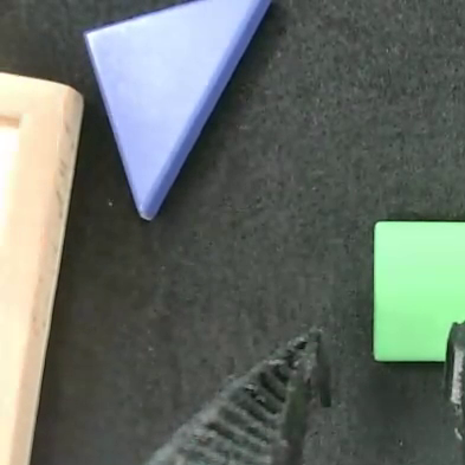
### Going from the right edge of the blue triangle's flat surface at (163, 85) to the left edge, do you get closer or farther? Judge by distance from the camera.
farther

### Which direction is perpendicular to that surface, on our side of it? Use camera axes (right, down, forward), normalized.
(-0.20, -0.05, -0.98)

